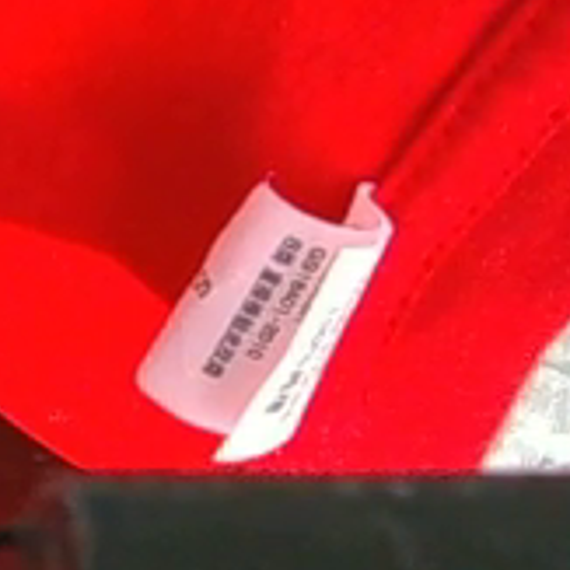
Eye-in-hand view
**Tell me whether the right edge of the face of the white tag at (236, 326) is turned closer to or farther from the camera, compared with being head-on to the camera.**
closer

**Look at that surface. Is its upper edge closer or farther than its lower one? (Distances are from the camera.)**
closer

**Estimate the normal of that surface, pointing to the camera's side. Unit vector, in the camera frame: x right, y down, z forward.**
(-0.27, 0.27, -0.92)

